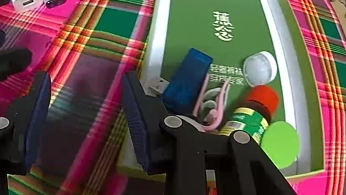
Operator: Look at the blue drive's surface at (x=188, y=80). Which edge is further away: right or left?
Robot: right
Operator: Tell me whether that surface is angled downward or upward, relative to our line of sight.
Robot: up
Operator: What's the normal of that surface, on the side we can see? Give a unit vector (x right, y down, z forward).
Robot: x=0.14, y=-0.45, z=-0.88
